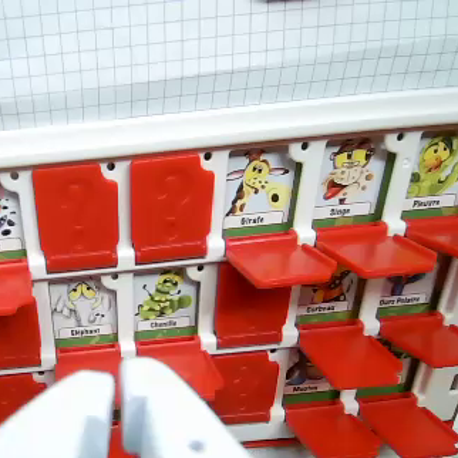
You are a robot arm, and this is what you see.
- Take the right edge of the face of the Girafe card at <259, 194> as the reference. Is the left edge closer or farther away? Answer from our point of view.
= Closer.
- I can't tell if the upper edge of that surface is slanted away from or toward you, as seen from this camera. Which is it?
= Toward.
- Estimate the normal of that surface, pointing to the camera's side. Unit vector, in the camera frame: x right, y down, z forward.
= x=0.32, y=0.35, z=-0.88
